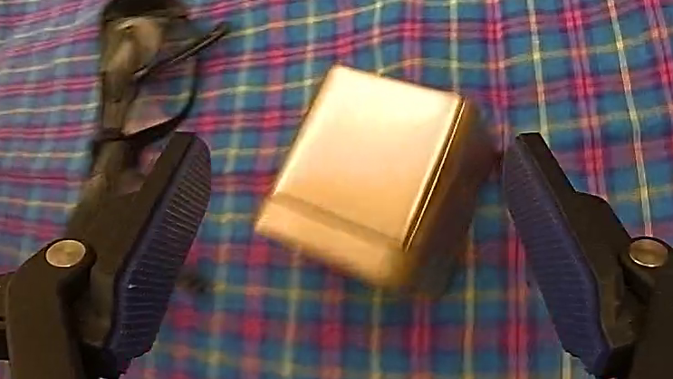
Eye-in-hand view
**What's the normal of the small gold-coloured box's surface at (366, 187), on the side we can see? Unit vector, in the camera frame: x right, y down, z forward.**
(-0.36, -0.23, -0.90)

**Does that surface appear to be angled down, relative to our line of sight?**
no

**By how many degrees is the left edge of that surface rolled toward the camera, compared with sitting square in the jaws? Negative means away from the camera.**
-20

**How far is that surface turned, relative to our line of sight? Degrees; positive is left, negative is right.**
19

